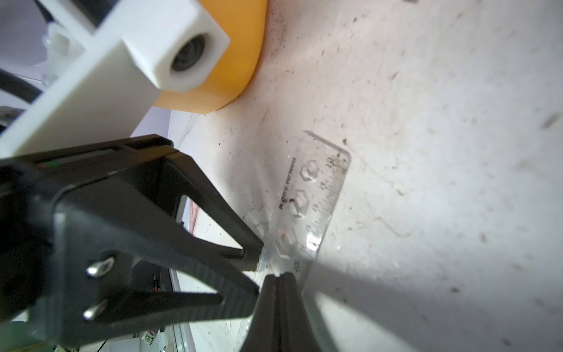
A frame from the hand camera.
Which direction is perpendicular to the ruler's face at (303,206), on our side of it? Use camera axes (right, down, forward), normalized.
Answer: x=-0.78, y=-0.07, z=-0.62
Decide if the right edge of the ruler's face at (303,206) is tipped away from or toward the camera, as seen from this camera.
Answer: Toward the camera.
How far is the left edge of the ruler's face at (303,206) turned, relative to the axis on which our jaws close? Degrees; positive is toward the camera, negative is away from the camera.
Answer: -52
